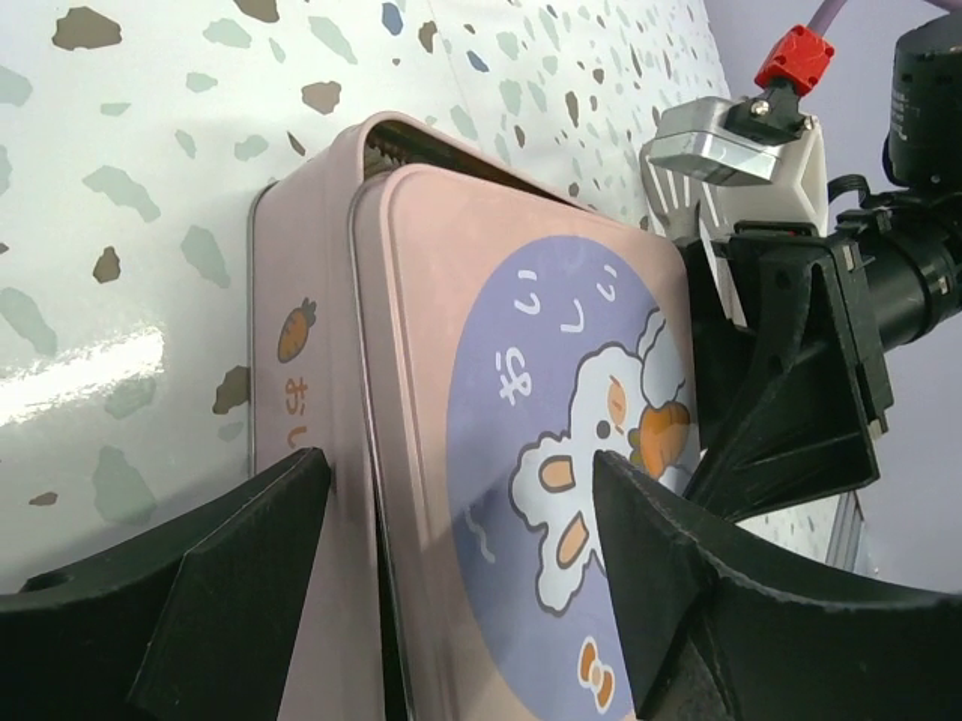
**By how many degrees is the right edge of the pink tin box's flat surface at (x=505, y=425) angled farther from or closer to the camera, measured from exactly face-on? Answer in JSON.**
{"direction": "farther", "degrees": 51}

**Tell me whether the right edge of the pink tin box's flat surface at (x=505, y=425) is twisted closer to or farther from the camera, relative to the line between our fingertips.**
Farther

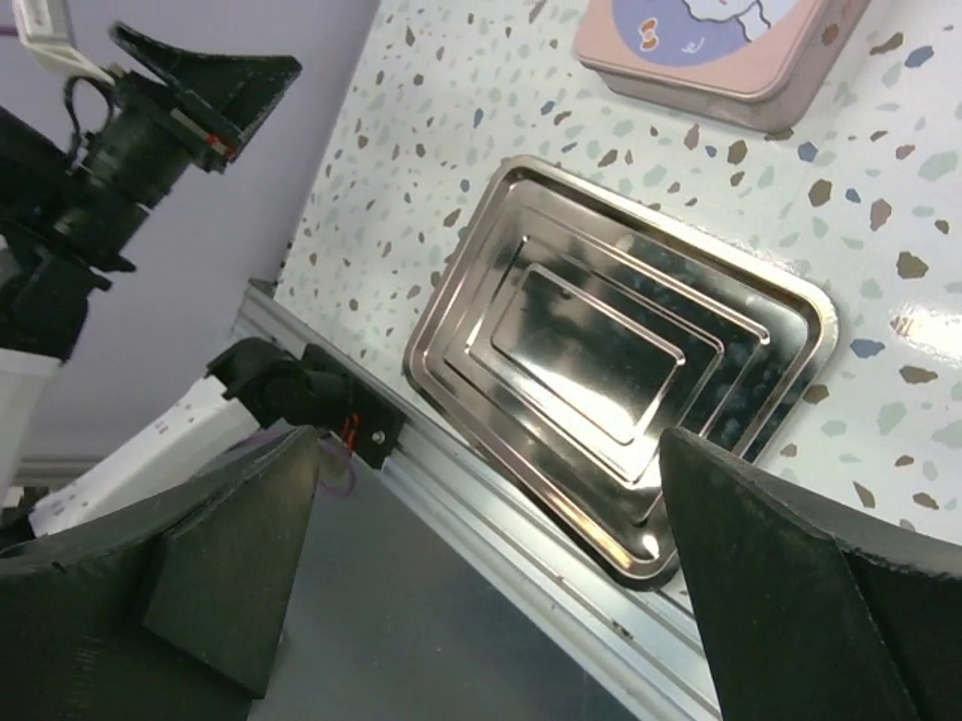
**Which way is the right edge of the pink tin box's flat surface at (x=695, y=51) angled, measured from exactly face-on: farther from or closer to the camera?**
Closer

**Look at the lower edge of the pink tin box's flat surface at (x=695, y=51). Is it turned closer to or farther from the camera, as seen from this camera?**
Closer

